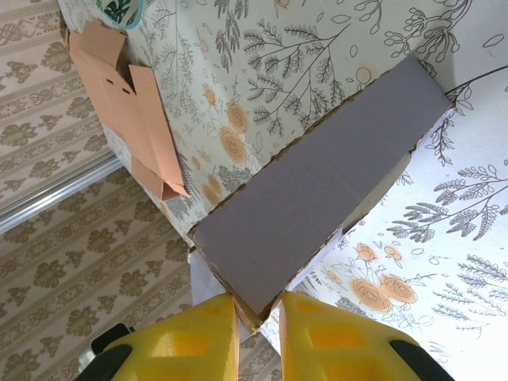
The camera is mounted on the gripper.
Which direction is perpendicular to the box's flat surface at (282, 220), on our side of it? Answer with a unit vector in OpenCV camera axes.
(0.20, -0.31, -0.93)

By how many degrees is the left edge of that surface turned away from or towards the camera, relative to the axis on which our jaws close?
towards by 12 degrees

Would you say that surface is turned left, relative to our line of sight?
no

